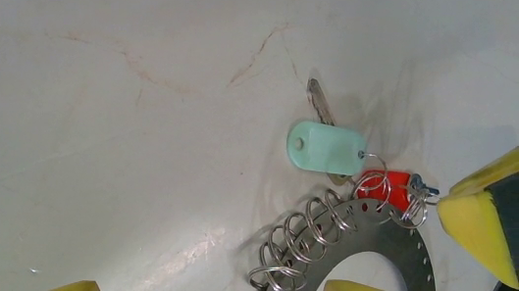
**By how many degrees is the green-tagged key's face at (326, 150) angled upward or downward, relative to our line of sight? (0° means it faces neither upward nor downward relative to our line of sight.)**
up by 1 deg

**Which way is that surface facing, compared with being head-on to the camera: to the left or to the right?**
right

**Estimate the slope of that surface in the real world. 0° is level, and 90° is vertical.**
4 deg

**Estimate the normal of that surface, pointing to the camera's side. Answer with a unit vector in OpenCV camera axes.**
(0.59, -0.02, -0.81)

